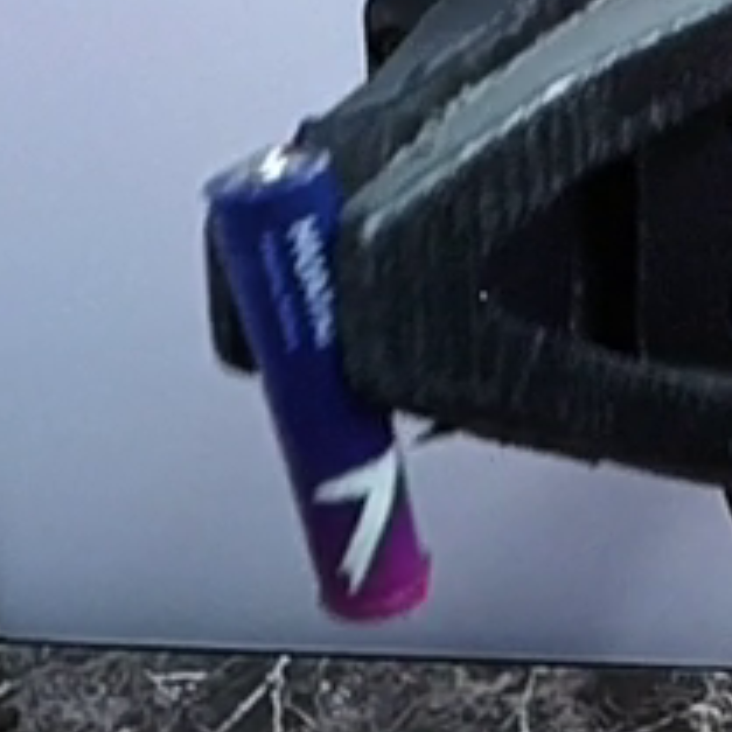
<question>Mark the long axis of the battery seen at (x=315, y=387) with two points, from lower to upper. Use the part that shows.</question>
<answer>(x=385, y=618) and (x=241, y=157)</answer>
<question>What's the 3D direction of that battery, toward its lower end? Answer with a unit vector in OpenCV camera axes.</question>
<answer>(0.26, 0.90, 0.35)</answer>
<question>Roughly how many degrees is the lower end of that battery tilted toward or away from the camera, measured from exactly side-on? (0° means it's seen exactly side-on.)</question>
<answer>22° away</answer>
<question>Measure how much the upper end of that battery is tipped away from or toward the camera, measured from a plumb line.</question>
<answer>4° toward</answer>
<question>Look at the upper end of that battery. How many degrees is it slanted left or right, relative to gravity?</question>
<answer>7° left</answer>
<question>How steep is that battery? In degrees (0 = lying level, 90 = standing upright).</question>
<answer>82°</answer>
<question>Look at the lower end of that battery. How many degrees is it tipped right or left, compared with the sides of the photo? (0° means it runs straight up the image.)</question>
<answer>17° right</answer>
